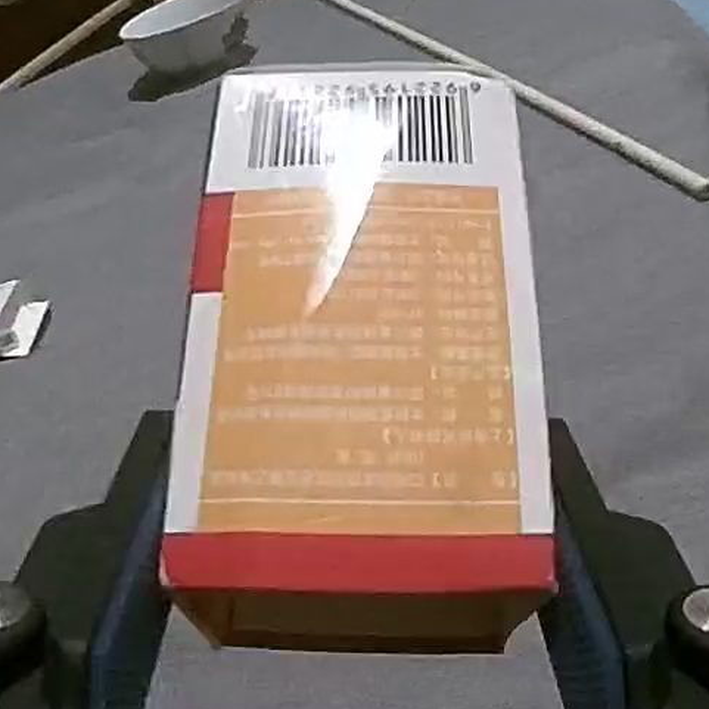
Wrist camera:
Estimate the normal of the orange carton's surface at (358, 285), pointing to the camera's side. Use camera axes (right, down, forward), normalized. [-0.07, -0.43, -0.90]
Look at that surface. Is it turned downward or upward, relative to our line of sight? Up.
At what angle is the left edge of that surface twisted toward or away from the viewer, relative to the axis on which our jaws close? Away by 5 degrees.
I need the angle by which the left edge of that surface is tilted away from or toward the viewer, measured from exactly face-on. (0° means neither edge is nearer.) Away by 4 degrees.
